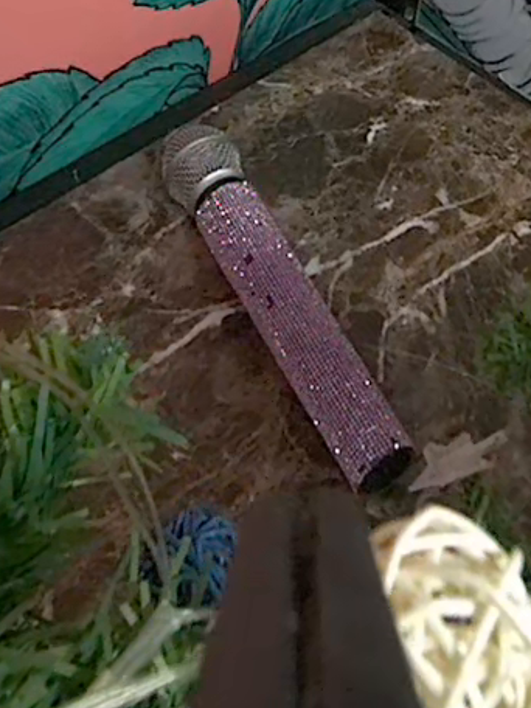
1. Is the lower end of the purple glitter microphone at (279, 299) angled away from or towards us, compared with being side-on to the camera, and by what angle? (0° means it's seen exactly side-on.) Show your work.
Ends: lower (388, 484); upper (179, 128)
Axis, upper to lower (right, down, forward): (0.47, 0.75, -0.47)
Result: Towards us by 31 degrees
